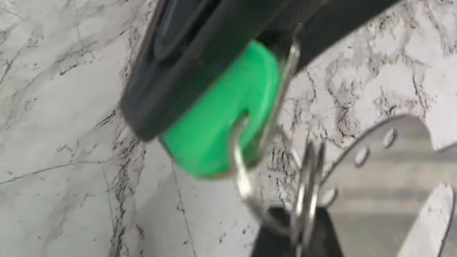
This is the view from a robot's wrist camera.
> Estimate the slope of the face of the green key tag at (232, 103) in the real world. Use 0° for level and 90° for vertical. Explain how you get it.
Normal (right, down, forward): [-0.60, -0.24, -0.76]
Up: [-0.18, -0.64, -0.74]
Result: 34 degrees.
